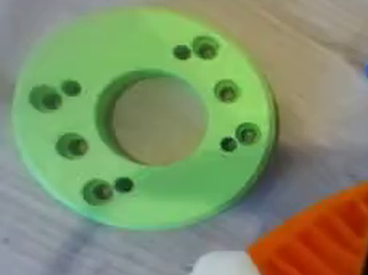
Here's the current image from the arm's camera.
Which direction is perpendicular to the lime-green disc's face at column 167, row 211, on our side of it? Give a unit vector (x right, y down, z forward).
x=-0.09, y=-0.12, z=-0.99

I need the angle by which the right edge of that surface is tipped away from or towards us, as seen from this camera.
6 degrees towards

